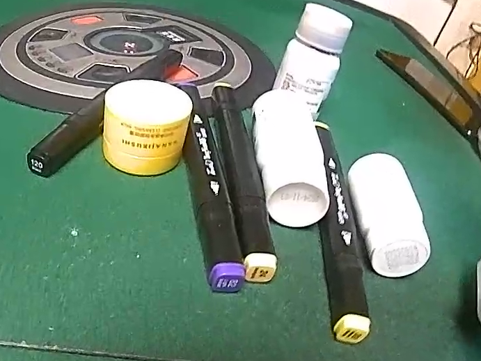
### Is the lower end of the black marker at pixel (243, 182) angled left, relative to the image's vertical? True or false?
false

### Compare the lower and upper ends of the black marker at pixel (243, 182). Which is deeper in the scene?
upper

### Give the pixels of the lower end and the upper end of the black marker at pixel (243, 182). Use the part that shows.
(263, 282) and (220, 83)

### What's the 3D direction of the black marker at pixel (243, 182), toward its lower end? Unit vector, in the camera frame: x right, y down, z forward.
x=0.13, y=0.68, z=-0.72

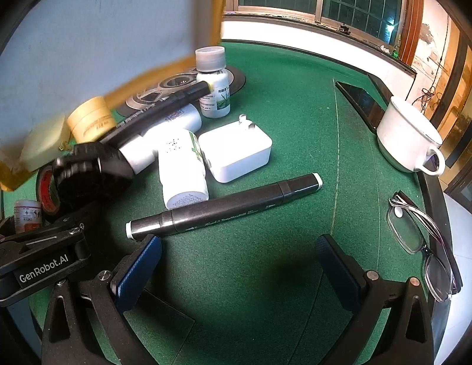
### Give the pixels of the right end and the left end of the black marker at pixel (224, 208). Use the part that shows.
(322, 181) and (125, 232)

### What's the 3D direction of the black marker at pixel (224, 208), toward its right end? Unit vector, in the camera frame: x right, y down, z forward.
x=0.96, y=-0.23, z=0.15

